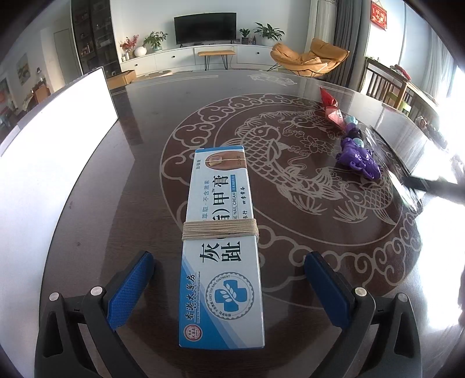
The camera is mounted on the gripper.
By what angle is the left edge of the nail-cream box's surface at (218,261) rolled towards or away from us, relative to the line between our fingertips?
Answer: 4 deg away
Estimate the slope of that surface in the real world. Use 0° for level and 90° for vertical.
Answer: 3 deg
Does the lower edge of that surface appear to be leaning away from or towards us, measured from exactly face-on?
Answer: Towards
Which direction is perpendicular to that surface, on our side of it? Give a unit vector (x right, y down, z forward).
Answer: [-0.03, -0.62, -0.78]
